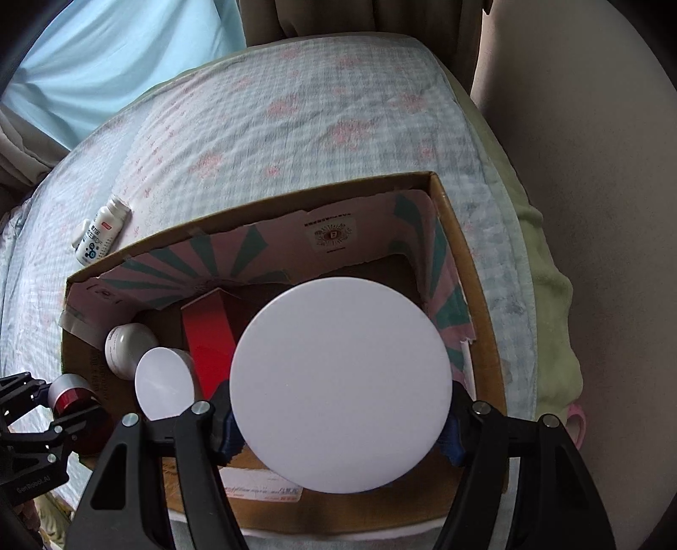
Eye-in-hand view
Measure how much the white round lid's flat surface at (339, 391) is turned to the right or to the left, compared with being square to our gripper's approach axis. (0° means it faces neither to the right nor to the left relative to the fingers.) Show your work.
Normal (right, down, forward): (-0.02, -0.32, -0.95)
Fingers: (0.00, -0.20, 0.98)
Result: 2° to the left

